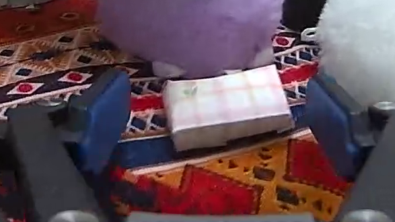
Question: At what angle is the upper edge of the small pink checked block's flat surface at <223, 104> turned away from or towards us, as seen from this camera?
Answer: away by 42 degrees

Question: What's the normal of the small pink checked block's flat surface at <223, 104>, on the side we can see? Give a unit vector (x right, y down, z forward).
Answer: [0.03, -0.66, -0.75]

